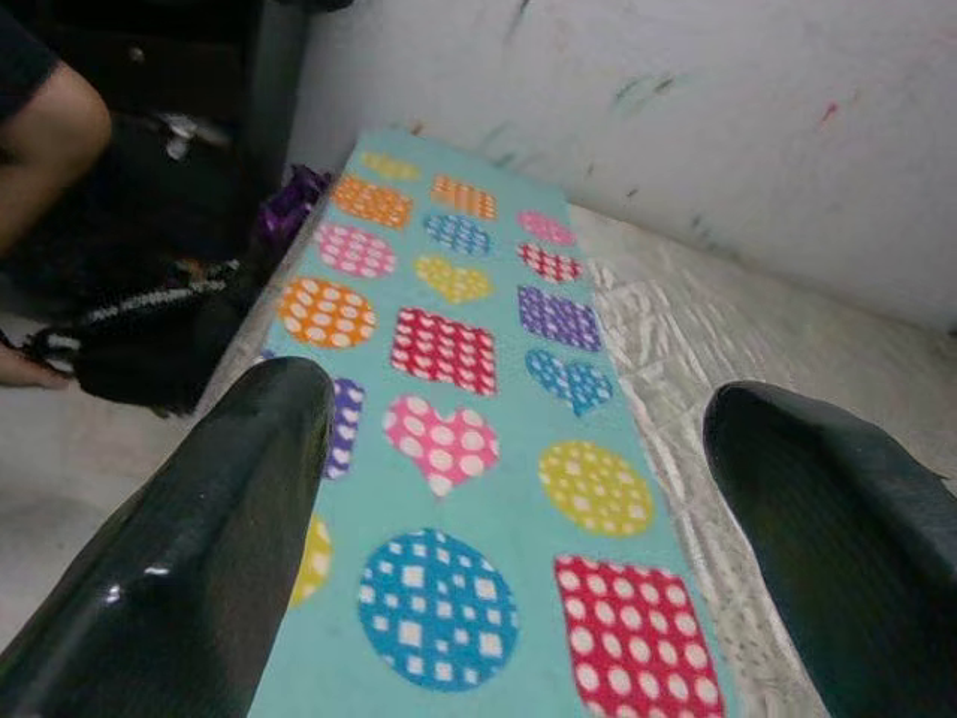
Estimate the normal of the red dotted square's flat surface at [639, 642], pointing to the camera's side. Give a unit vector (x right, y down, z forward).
[0.34, -0.77, -0.54]
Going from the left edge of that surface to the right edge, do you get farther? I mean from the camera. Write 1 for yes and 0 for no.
1
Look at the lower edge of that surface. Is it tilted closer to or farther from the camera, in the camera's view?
Closer.
